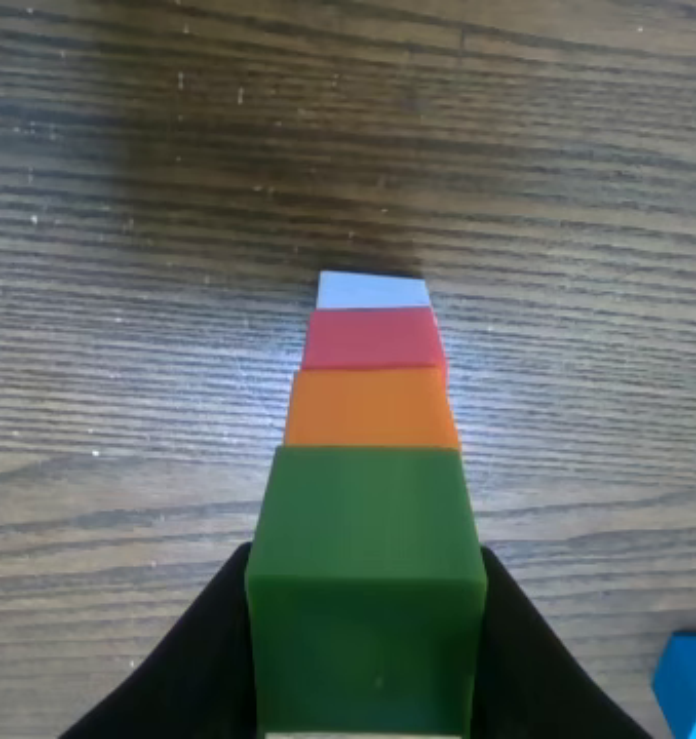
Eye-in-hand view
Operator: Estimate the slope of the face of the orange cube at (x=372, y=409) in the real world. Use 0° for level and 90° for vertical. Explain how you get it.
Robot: Normal (right, down, forward): [-0.01, -0.85, -0.53]
Up: [0.00, 0.43, -0.90]
Result: 83 degrees
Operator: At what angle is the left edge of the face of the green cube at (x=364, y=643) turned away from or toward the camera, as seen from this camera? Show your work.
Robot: Normal (right, down, forward): [-0.05, 0.19, -0.98]
Result: 2 degrees away
